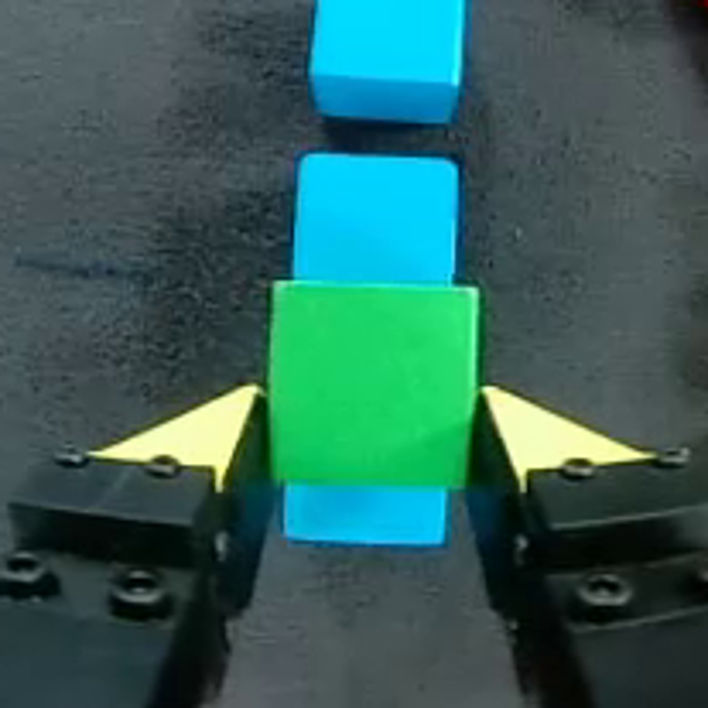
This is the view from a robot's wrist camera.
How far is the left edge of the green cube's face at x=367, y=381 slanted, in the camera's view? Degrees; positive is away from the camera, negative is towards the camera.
1

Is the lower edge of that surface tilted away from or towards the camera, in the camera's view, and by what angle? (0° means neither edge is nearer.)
9 degrees away

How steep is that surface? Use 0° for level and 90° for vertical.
3 degrees

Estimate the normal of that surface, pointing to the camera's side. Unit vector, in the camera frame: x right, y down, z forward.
[-0.03, 0.11, -0.99]

